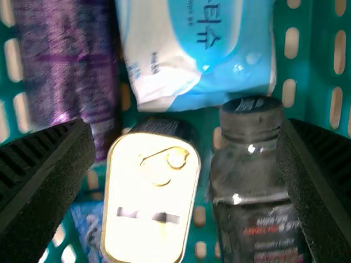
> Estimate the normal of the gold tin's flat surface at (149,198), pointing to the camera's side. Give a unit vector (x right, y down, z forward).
[-0.10, 0.33, -0.94]
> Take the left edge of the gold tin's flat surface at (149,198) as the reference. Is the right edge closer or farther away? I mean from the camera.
closer
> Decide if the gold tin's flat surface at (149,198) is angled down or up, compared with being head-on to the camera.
down
